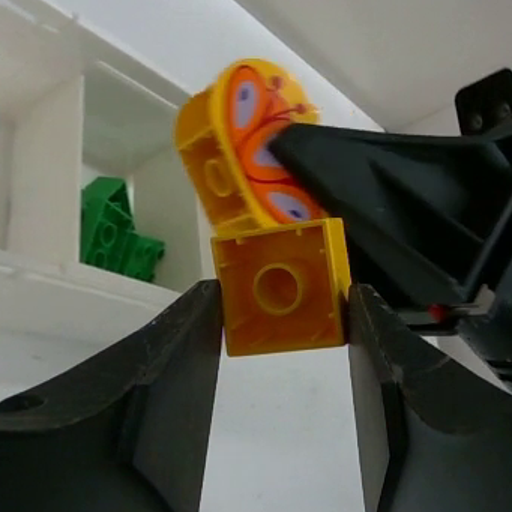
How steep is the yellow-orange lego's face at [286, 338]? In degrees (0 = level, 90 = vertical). 72°.
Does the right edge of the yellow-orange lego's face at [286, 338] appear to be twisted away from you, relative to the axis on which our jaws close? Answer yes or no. No.
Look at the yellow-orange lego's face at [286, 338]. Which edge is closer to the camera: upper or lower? The upper edge.
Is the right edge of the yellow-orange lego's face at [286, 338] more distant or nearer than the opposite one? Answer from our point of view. Nearer.
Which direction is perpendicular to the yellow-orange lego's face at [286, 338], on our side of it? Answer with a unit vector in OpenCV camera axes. x=-0.25, y=0.07, z=-0.97
